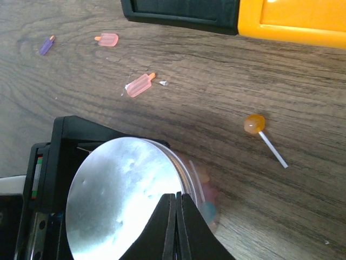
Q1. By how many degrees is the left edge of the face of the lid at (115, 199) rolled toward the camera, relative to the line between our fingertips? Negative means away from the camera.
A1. -23

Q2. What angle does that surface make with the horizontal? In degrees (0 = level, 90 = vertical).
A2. 2°

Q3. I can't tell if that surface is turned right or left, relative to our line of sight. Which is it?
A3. left

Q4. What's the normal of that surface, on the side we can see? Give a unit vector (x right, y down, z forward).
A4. [-0.40, -0.21, -0.89]

